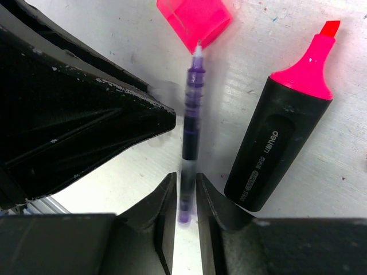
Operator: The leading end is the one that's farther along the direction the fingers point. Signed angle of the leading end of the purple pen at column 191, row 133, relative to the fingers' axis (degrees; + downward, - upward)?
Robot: -67
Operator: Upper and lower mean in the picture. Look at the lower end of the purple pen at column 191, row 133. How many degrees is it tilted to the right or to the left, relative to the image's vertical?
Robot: Left by 4 degrees
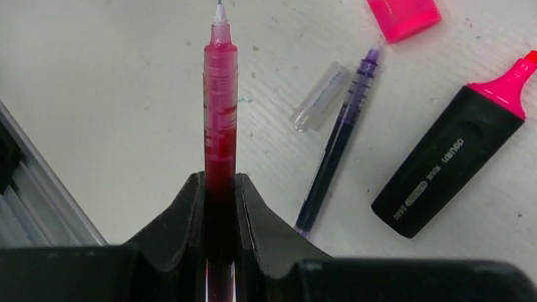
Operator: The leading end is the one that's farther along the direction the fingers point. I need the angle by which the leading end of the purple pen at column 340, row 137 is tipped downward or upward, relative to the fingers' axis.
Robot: Up by 52 degrees
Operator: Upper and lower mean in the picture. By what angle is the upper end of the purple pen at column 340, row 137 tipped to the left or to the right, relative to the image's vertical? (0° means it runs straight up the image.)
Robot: Right by 22 degrees
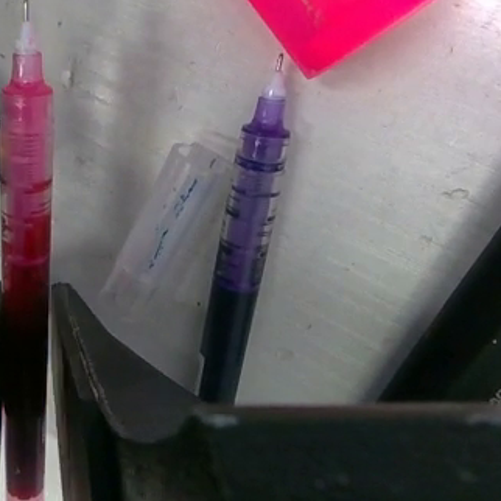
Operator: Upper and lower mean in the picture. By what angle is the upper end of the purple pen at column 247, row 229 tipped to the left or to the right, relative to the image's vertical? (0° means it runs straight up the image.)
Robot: Right by 11 degrees
